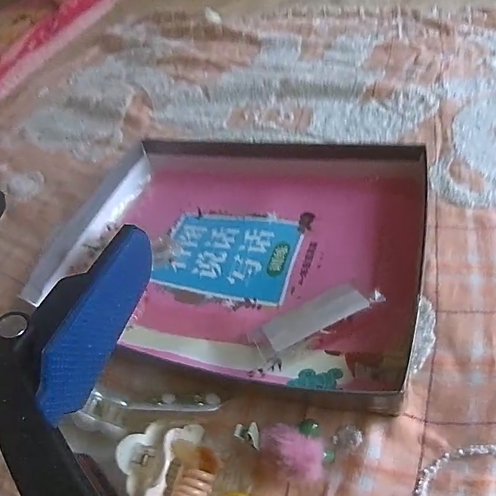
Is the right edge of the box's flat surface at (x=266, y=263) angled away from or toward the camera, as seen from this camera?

Toward.

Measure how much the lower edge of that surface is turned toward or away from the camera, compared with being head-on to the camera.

Toward by 39°.

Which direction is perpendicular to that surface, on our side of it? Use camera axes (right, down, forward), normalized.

x=-0.26, y=-0.64, z=-0.73

